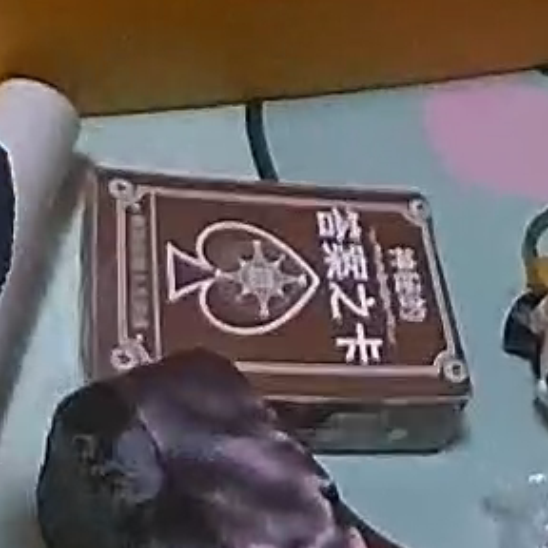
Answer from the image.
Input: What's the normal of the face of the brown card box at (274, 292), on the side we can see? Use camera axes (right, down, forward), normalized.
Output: (0.24, -0.54, -0.81)
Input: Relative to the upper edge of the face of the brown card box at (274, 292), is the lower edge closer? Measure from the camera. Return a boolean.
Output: True
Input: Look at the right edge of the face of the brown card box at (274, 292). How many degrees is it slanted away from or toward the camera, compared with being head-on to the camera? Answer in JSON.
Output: {"direction": "away", "degrees": 16}
